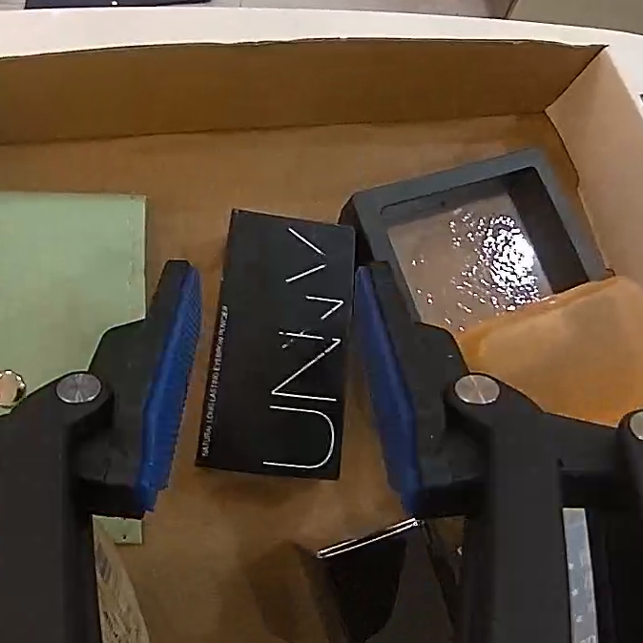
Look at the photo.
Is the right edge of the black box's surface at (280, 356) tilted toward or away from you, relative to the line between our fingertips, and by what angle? 6° away
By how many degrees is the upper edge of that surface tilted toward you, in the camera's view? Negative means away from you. -12
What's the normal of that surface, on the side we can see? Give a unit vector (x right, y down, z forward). x=0.19, y=-0.26, z=-0.95
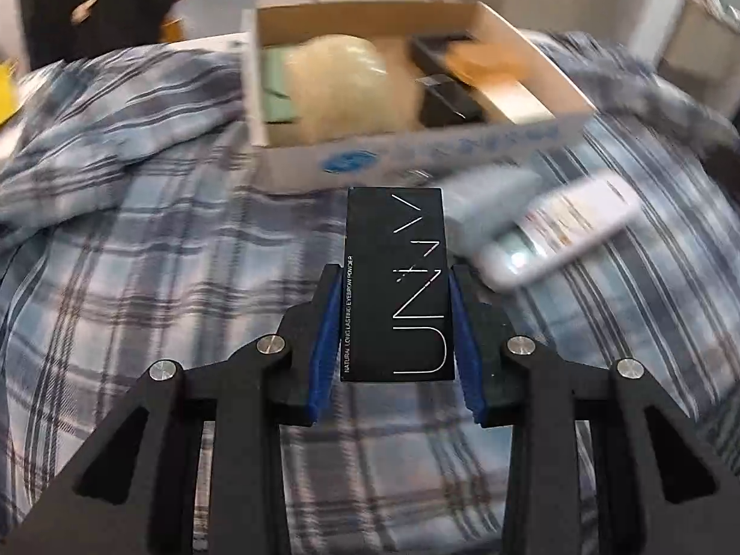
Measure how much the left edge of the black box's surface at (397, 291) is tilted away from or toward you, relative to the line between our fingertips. 0°
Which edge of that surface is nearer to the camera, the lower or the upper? lower
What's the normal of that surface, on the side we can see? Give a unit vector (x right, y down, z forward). x=-0.05, y=-0.30, z=-0.95
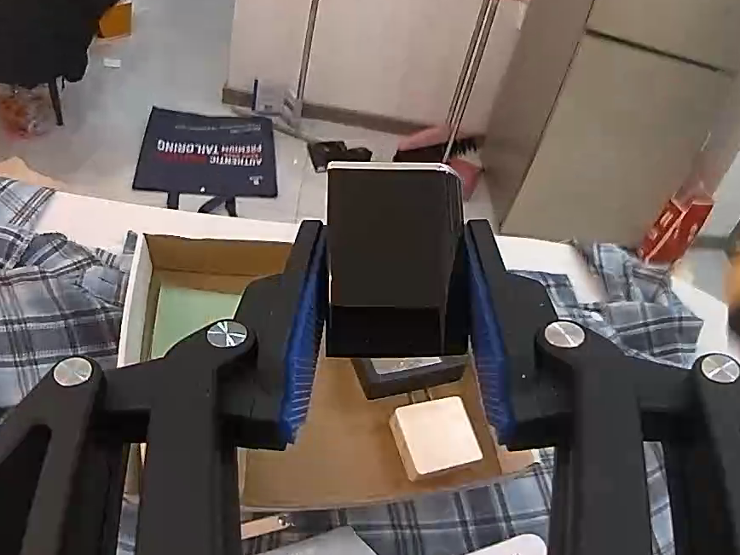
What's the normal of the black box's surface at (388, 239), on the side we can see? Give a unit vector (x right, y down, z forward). x=-0.06, y=-0.04, z=-1.00
